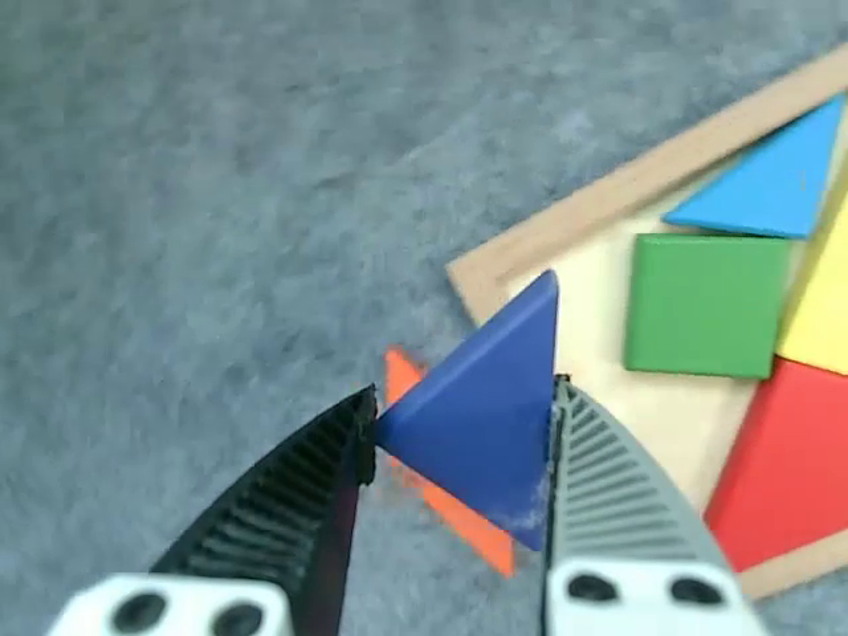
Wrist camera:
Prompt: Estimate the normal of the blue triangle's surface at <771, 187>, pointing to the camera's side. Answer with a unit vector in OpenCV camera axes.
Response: [-0.14, 0.11, -0.98]

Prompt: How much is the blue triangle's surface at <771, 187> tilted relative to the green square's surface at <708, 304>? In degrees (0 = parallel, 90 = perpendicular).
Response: 5°.

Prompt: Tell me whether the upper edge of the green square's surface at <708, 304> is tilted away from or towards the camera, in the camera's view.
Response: Towards the camera.

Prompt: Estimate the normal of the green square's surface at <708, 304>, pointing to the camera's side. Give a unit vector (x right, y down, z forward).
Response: [-0.15, 0.19, -0.97]

